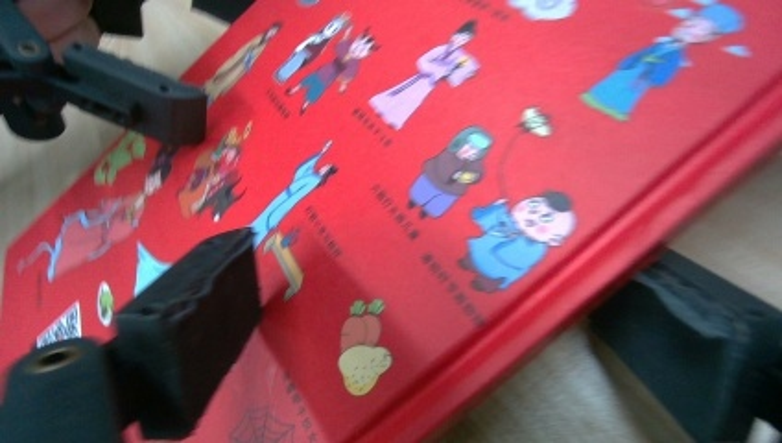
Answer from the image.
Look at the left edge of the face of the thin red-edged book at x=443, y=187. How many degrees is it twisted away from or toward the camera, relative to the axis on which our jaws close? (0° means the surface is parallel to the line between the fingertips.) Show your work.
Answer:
Normal (right, down, forward): (-0.43, -0.41, -0.81)
Line between the fingertips: (1.00, 0.01, 0.01)
Result: 26° away.
